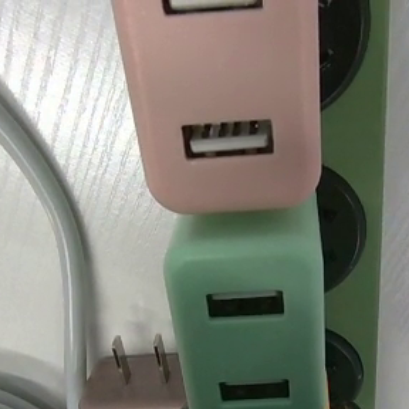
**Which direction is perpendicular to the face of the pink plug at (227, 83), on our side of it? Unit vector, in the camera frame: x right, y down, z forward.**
[-0.06, 0.37, -0.93]

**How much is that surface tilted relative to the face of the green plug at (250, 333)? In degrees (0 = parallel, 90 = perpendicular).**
2 degrees

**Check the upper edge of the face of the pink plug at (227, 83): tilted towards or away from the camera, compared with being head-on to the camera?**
towards the camera

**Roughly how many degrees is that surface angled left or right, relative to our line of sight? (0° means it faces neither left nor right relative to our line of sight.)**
left by 1 degree

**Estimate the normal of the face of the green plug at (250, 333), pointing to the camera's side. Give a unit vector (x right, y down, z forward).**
[-0.07, 0.34, -0.94]

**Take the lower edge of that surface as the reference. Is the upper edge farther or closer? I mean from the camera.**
closer

